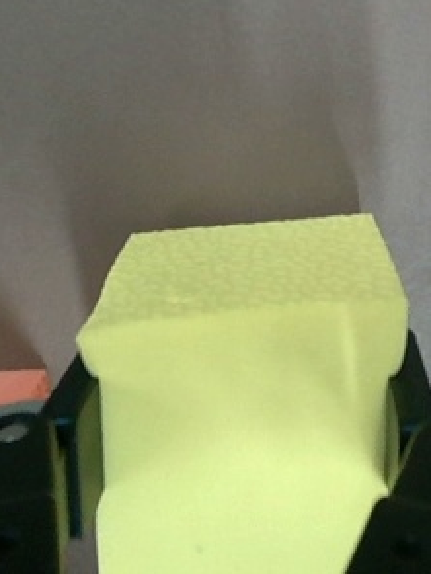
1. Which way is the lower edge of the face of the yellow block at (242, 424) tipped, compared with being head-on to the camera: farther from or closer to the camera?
farther
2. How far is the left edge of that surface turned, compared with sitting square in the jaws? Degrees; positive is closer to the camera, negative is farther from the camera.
2
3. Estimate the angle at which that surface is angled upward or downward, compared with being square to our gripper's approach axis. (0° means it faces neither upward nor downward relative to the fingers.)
down by 2 degrees
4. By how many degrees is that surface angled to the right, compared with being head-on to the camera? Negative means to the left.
-2
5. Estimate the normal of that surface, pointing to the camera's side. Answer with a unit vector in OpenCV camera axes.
x=-0.07, y=0.33, z=-0.94
